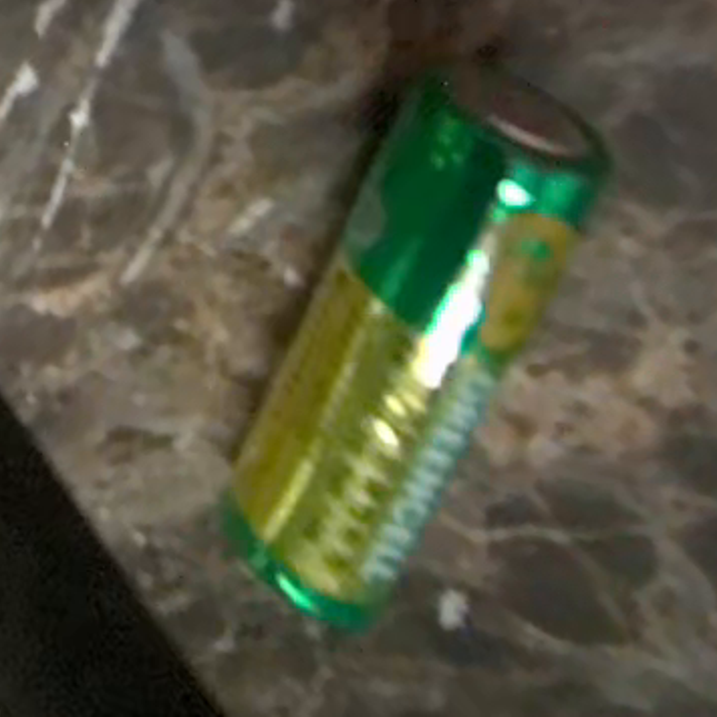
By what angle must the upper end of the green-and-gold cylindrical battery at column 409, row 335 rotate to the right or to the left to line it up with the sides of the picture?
Turn it 26 deg left.
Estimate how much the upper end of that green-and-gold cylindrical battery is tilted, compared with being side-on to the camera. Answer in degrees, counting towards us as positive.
32
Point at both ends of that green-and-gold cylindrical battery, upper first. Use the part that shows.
column 529, row 85 and column 283, row 595
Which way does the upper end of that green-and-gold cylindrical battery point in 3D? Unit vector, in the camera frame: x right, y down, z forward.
x=0.42, y=-0.73, z=-0.54
